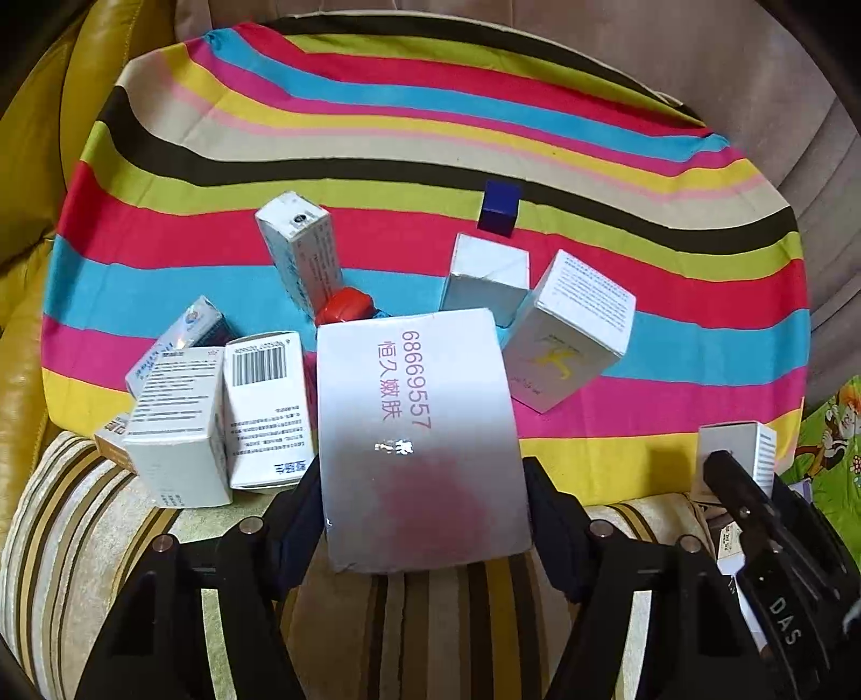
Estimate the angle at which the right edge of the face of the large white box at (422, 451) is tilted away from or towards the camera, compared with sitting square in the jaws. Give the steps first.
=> Normal (right, down, forward): x=0.03, y=-0.42, z=-0.91
Line between the fingertips: x=1.00, y=0.01, z=0.03
Result: 0 degrees
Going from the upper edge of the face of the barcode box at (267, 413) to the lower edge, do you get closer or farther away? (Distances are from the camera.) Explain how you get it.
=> Normal (right, down, forward): x=0.13, y=-0.44, z=-0.89
Result: closer
